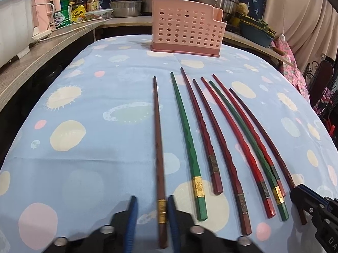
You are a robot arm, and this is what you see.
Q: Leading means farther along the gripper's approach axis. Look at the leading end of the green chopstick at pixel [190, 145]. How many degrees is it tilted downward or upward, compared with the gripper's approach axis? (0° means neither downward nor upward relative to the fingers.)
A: upward by 42°
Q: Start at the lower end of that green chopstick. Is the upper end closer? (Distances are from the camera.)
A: no
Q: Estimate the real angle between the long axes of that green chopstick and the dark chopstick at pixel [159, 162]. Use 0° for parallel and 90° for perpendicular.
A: 1°
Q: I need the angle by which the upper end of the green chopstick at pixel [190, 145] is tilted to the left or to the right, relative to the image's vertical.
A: to the left by 12°
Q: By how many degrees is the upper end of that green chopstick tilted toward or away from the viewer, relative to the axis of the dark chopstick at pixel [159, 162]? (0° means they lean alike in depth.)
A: 0°
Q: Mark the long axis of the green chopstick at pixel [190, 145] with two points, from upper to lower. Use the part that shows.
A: [171, 72] and [202, 221]
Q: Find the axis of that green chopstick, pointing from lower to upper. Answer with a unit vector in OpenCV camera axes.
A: (-0.10, -0.71, 0.69)
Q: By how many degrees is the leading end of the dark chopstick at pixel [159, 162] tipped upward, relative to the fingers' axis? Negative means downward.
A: 43
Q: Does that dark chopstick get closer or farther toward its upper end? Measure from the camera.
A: farther
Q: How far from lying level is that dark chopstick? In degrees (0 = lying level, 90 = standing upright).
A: 0°
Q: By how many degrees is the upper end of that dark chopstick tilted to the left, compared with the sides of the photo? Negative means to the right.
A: 3
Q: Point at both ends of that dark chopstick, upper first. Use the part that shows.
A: [154, 76] and [162, 248]
